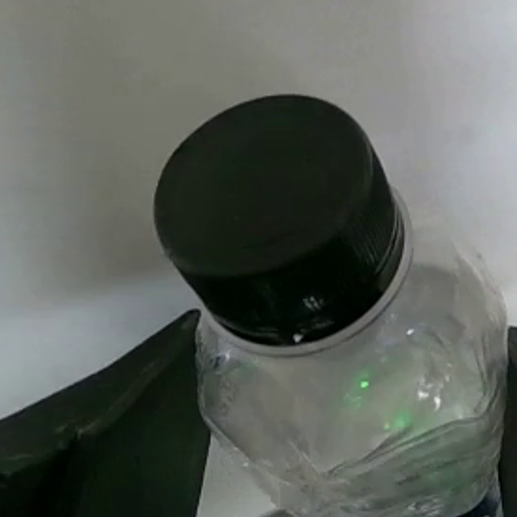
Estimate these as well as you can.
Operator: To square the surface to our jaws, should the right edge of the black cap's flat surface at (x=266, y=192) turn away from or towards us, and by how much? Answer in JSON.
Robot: {"turn": "away", "degrees": 5}
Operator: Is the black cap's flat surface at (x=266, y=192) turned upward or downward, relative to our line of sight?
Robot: up
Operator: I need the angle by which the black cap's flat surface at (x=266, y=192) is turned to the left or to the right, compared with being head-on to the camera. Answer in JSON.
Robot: {"direction": "left", "degrees": 15}
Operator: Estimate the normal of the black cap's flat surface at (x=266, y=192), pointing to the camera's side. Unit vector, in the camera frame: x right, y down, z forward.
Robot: x=-0.22, y=-0.54, z=-0.81
